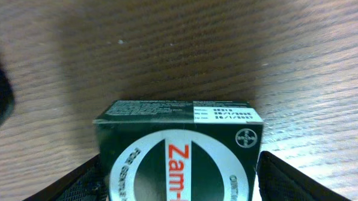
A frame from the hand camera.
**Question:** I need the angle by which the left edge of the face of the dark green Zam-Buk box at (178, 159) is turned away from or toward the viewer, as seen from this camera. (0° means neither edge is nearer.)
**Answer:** 1 deg away from the viewer.

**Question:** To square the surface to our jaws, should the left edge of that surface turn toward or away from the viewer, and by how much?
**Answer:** Turn it 1 deg toward the viewer.

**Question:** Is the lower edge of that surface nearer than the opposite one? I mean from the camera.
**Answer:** No.

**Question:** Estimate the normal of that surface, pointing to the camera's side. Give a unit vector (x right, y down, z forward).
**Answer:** (-0.02, 0.27, -0.96)

